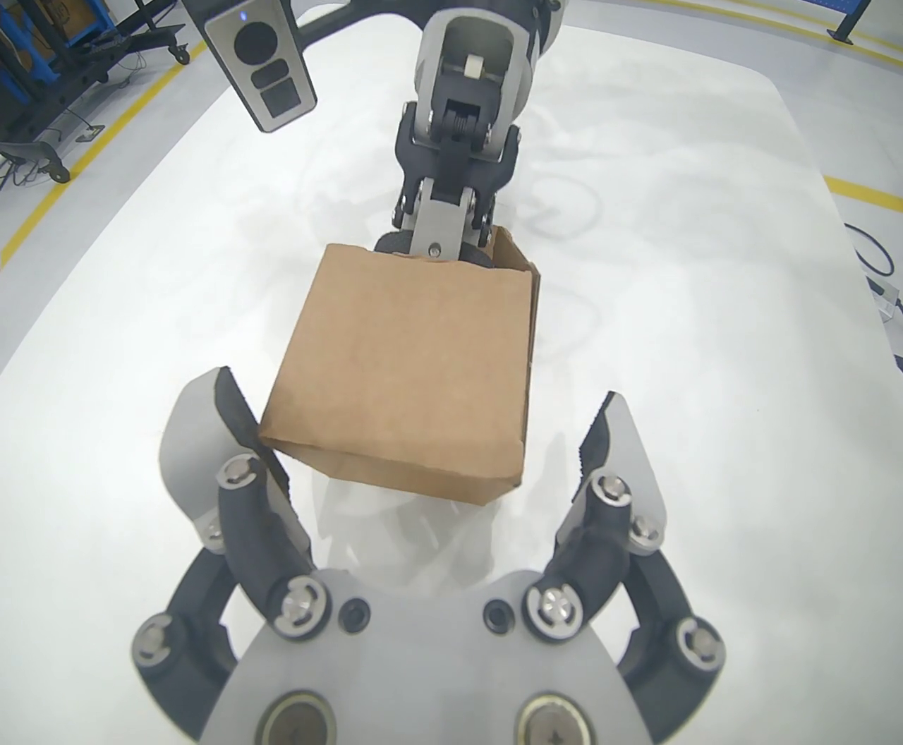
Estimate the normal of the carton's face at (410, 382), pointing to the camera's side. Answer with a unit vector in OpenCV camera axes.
[0.07, -0.42, -0.90]
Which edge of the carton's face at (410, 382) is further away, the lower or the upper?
Upper.
